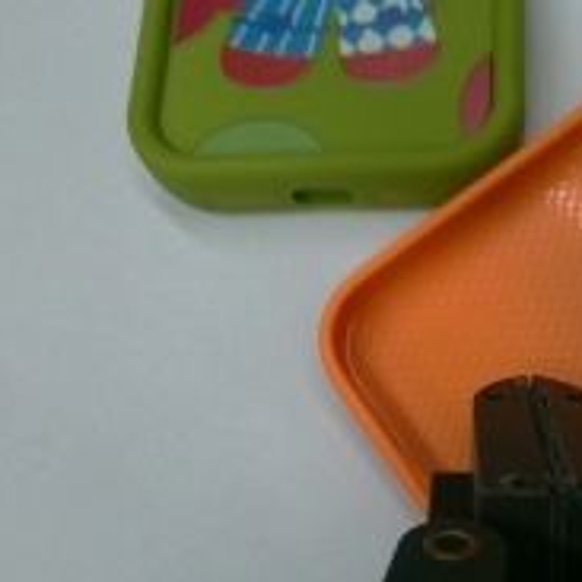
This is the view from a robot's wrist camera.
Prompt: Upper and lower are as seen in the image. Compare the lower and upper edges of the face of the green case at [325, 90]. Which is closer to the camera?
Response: Lower.

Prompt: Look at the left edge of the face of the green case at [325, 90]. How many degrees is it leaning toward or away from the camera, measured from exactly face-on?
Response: Away by 20 deg.

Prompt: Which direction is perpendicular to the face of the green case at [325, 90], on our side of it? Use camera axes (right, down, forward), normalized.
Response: x=-0.33, y=-0.34, z=-0.88

